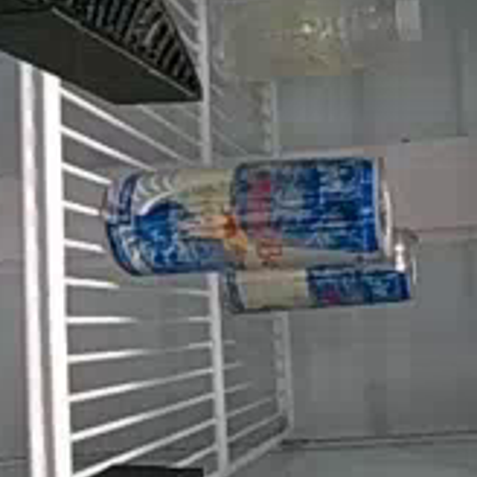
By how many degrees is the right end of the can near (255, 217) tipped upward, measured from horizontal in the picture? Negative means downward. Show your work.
Ends: right (390, 209); left (106, 226)
Result: 3
